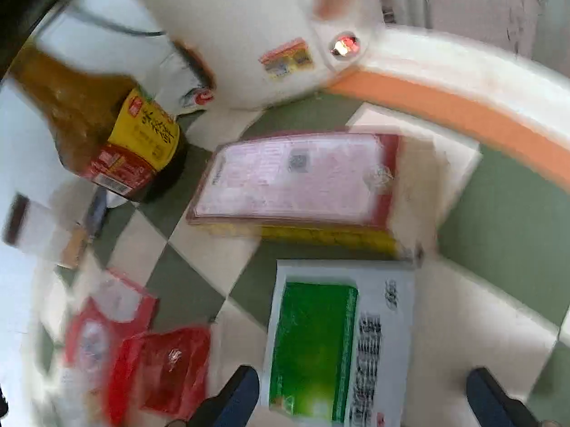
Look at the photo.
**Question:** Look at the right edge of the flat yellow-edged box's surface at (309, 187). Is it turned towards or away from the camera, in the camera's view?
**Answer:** towards

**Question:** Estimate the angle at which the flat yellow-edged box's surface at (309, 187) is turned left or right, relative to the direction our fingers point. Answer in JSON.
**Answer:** {"direction": "left", "degrees": 12}

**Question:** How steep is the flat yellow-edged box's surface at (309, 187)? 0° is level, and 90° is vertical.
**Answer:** 1 degree

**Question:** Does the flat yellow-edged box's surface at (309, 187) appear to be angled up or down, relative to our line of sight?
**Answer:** up

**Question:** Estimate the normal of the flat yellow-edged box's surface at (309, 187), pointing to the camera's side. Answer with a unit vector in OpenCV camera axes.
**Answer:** (-0.43, -0.42, -0.80)

